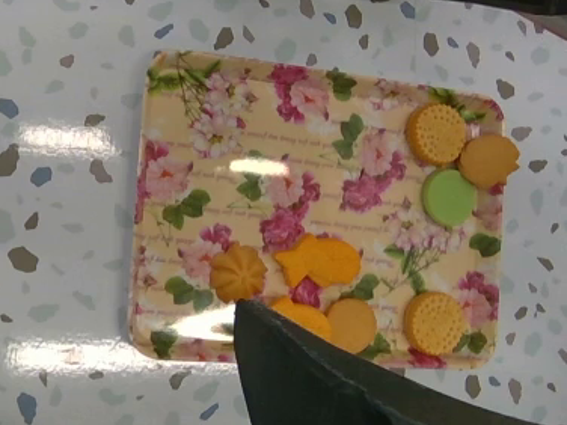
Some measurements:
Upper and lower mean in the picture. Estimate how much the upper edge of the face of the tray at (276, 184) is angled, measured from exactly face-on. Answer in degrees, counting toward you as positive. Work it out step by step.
Normal (right, down, forward): [0.48, -0.03, -0.88]
Result: -5

